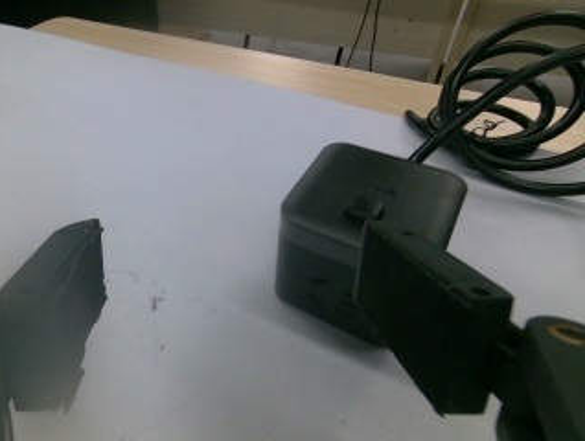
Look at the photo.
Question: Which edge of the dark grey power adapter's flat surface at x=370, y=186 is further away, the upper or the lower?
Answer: Upper.

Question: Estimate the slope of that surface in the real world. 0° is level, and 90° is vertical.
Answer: 1 degree.

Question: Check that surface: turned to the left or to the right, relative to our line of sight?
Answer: Right.

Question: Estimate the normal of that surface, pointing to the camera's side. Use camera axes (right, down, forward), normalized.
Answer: x=0.10, y=-0.69, z=-0.71

